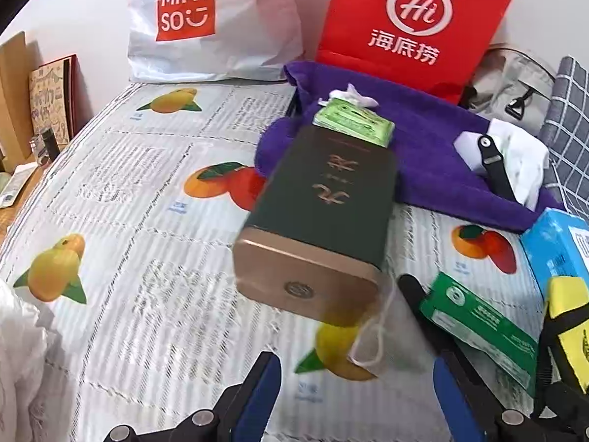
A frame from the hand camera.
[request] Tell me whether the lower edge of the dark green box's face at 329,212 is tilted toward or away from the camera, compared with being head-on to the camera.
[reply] Toward.
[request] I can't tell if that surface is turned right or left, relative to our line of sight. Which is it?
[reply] Right.
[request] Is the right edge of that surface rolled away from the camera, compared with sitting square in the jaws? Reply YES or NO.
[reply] YES
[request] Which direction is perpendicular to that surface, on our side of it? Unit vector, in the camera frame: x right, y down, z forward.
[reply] x=0.12, y=-0.64, z=-0.76
